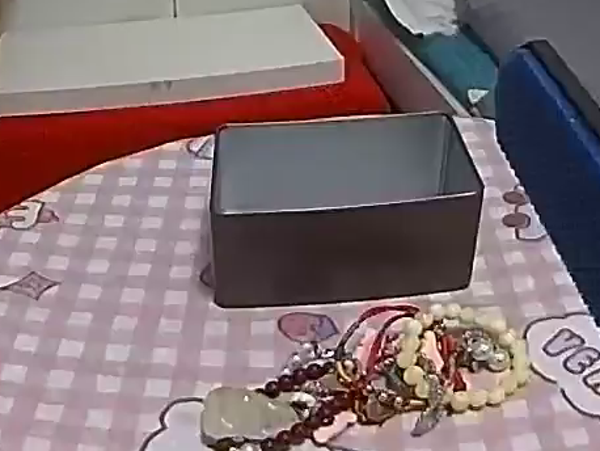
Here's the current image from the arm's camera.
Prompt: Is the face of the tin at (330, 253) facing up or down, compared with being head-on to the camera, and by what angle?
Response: Down by 39 deg

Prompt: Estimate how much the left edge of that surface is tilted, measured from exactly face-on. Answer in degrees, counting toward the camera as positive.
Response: 7

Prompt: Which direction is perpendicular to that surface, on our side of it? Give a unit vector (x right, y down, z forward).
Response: (0.07, 0.59, -0.80)

